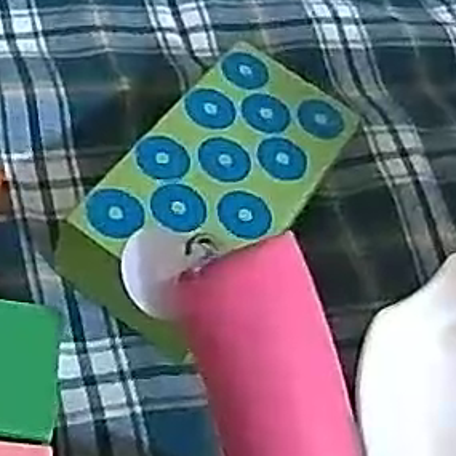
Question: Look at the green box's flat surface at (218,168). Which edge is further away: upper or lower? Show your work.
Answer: Normal (right, down, forward): [0.30, -0.56, -0.77]
Result: Upper.

